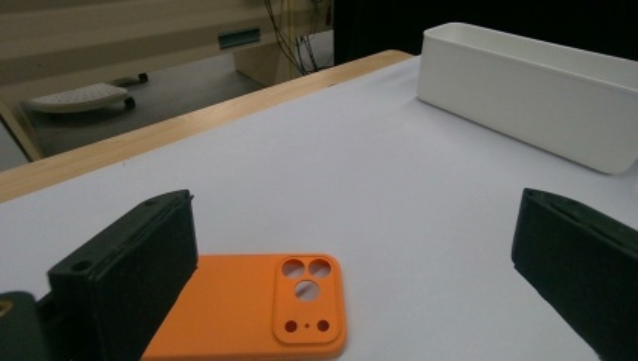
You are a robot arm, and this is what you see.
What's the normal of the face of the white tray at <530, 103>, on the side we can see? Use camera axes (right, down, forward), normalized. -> x=-0.73, y=0.47, z=-0.49
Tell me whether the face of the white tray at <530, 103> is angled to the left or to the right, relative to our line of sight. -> to the left
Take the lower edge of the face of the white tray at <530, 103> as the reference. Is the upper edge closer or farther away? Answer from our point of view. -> closer
